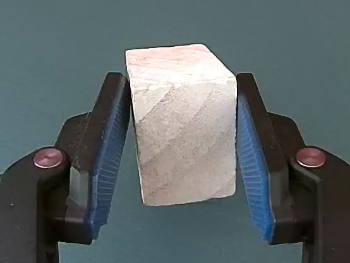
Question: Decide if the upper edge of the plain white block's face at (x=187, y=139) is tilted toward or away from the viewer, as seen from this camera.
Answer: Toward the viewer

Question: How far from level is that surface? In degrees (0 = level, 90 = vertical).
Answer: 48°

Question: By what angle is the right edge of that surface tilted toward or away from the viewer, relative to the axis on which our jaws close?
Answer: Away from the viewer by 8°

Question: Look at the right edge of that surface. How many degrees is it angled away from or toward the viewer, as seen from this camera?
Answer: Away from the viewer by 10°

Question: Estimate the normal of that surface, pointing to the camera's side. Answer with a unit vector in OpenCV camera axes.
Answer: (0.13, 0.39, -0.91)

